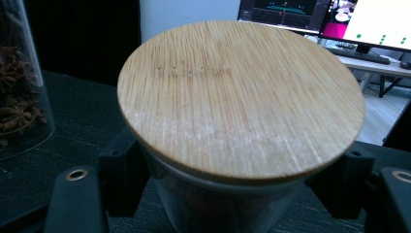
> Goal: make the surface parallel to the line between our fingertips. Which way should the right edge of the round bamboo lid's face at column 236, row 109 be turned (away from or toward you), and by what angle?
turn it 1 degree toward me
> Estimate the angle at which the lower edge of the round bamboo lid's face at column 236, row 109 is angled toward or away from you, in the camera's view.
43 degrees toward
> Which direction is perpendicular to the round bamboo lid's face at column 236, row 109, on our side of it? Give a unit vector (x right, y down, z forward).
[0.03, -0.65, -0.76]
